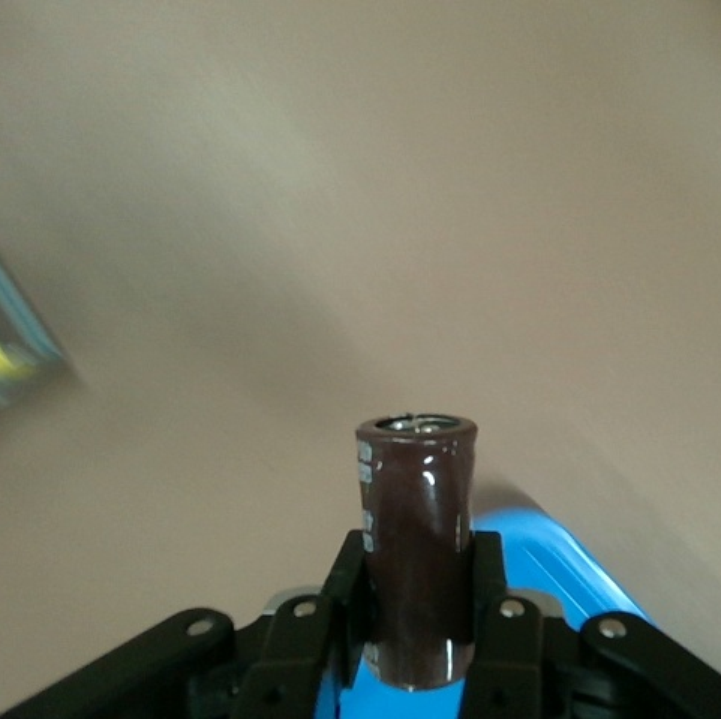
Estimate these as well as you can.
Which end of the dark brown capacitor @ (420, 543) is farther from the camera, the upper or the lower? lower
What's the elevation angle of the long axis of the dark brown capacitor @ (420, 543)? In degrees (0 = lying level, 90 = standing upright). 8 degrees
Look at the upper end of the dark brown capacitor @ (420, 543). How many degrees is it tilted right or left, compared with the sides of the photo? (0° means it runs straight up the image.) left by 1 degree
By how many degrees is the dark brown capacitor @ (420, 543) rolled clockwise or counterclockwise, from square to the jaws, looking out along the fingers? 0 degrees
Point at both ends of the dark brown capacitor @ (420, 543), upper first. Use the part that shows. (417, 413) and (423, 690)
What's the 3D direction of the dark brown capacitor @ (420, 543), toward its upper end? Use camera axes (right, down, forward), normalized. (-0.03, -0.99, -0.10)
